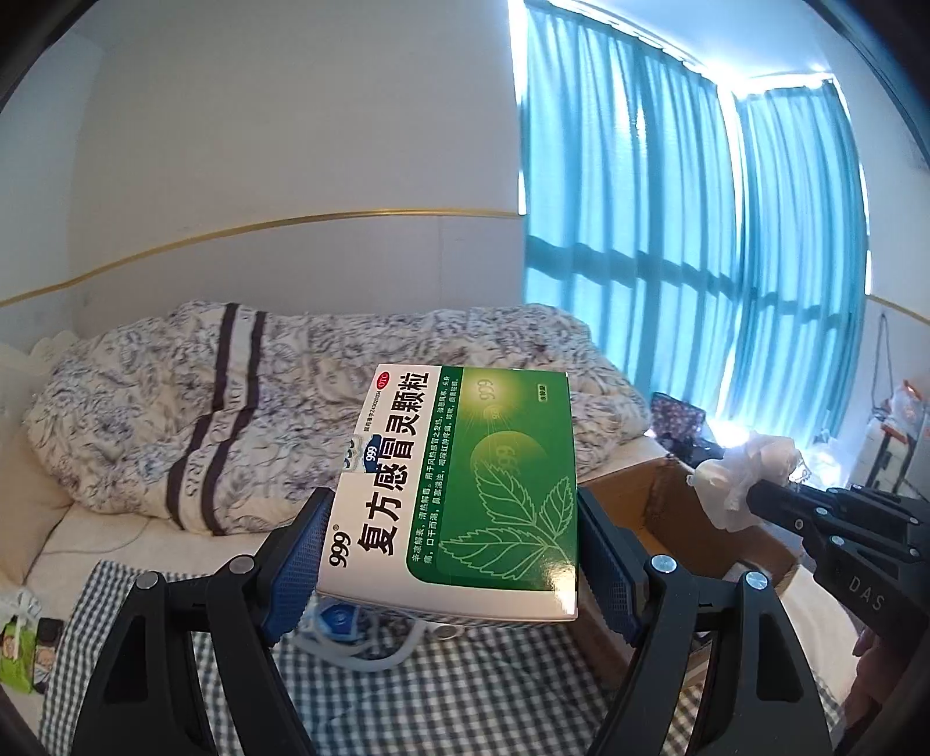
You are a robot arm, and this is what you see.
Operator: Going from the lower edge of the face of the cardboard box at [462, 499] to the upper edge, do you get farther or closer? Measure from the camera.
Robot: farther
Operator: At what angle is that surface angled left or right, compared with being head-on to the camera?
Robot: 3° left
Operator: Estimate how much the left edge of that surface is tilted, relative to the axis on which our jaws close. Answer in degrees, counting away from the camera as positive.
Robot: 5
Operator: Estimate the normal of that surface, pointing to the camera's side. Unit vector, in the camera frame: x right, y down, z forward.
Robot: (-0.05, -0.62, -0.78)
